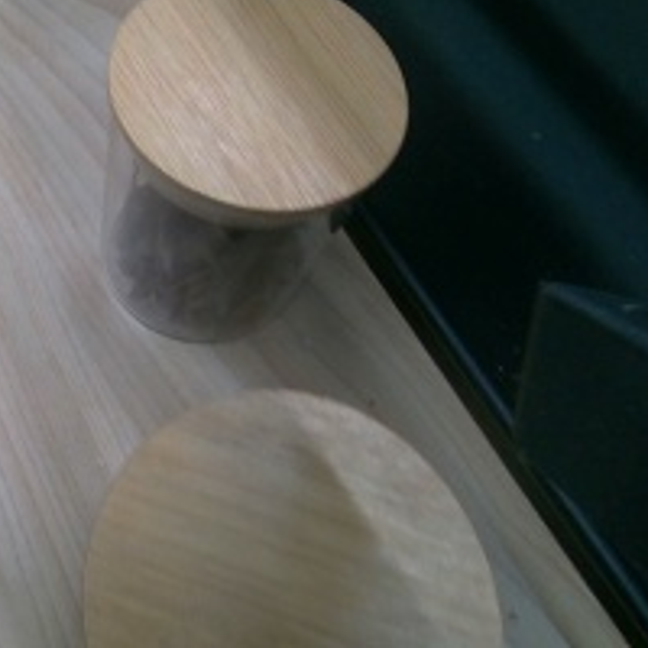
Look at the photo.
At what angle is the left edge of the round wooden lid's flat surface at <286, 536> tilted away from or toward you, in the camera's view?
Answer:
toward by 16°
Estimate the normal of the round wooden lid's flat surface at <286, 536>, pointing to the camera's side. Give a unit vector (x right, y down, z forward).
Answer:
x=0.32, y=-0.37, z=-0.87
